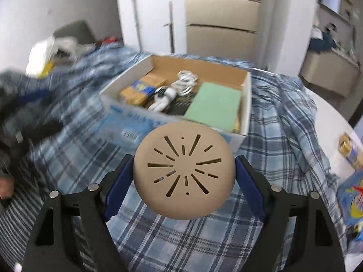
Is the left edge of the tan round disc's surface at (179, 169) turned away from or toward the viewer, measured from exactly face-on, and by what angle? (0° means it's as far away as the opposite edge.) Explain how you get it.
Normal (right, down, forward): x=-0.04, y=-0.48, z=-0.88
Result: away from the viewer by 3°
